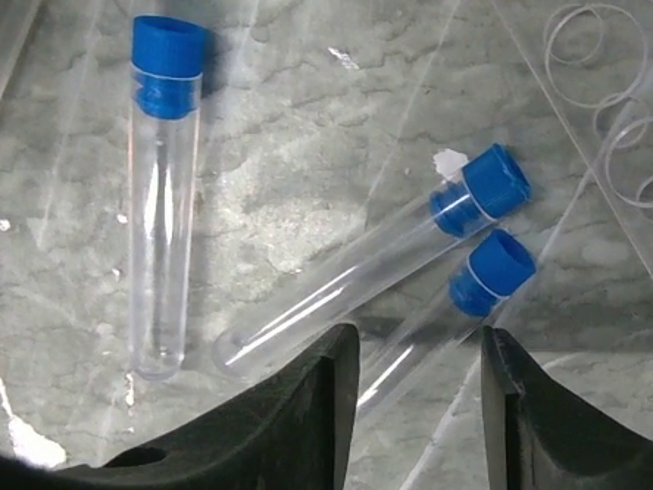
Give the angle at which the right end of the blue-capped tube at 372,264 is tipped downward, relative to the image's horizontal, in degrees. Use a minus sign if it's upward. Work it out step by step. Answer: Ends: right 519,167; left 218,366
Result: -33
